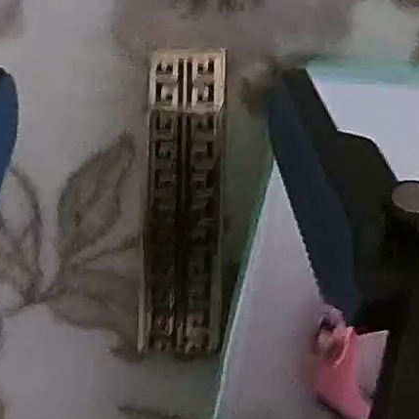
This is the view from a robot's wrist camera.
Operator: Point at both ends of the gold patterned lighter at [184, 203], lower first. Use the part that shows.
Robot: [180, 355] and [186, 50]
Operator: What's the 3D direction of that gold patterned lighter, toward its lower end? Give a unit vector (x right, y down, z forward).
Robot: x=0.00, y=0.99, z=0.13
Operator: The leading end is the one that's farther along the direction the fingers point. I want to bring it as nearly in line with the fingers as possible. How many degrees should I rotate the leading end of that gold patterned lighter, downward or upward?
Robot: turn it 55° downward
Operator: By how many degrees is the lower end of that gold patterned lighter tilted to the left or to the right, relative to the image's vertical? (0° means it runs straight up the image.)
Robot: 1° to the left
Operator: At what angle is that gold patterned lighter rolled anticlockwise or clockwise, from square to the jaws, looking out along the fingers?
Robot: 1° clockwise
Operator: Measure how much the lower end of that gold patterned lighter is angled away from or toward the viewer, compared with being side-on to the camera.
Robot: 7° away from the viewer
